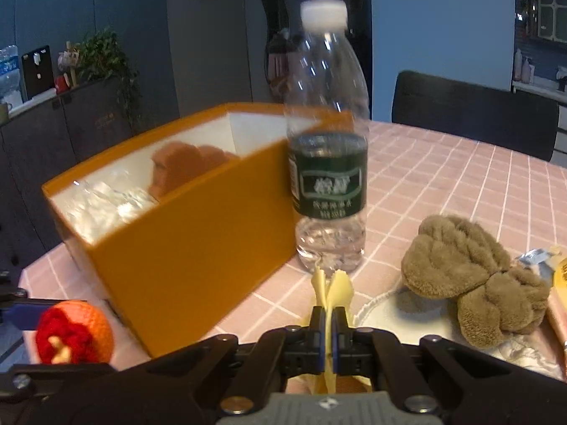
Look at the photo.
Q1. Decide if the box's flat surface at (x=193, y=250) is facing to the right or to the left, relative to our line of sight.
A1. right

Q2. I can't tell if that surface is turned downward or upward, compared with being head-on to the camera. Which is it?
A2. down

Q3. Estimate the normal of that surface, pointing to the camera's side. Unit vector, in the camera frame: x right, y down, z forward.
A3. [0.77, 0.27, -0.58]

